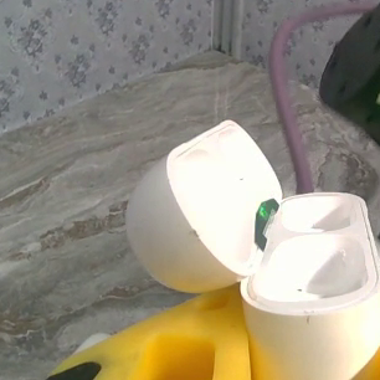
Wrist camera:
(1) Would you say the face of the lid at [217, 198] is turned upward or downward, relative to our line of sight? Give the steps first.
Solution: Normal (right, down, forward): [0.77, -0.49, -0.41]
Result: Up
